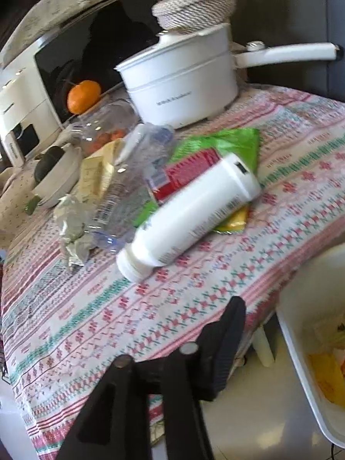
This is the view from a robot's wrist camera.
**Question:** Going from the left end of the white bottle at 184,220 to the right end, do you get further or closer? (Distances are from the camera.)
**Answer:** closer

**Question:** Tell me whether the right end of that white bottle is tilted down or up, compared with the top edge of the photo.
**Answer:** up

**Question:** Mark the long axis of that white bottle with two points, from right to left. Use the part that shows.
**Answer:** 251,170 and 123,275

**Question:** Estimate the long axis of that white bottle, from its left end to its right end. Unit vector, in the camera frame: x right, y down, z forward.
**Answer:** [0.76, -0.60, -0.26]

